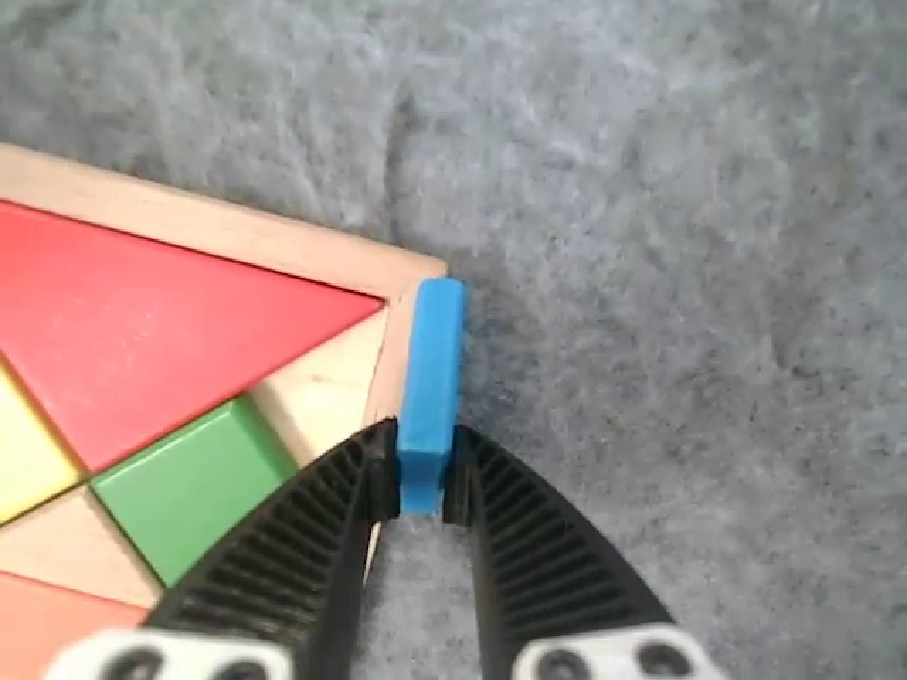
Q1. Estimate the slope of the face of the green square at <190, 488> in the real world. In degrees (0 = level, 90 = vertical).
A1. 1°

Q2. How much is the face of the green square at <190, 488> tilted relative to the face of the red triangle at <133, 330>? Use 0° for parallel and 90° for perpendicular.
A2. 4°

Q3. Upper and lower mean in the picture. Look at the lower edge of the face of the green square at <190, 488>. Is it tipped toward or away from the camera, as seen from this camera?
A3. away

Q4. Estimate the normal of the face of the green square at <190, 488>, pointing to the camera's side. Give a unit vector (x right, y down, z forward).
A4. x=0.03, y=0.24, z=-0.97

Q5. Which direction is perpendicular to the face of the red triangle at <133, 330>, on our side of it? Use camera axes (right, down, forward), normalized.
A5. x=0.00, y=0.19, z=-0.98

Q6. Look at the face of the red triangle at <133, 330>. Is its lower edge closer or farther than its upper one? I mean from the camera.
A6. farther

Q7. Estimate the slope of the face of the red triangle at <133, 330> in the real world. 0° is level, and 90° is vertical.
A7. 2°

